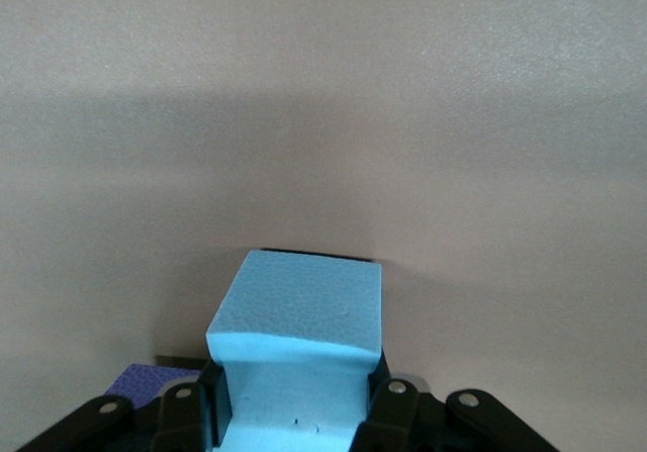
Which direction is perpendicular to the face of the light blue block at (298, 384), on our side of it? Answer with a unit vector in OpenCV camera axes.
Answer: [-0.08, 0.33, -0.94]
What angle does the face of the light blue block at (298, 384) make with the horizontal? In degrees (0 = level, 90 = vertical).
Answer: 1°
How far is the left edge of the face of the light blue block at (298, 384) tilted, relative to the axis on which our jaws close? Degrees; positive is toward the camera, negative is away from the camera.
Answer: -5
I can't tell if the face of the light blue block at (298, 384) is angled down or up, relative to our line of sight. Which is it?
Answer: down
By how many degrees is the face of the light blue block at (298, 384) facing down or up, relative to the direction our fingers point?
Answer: 10° down
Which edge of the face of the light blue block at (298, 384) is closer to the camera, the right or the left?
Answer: right
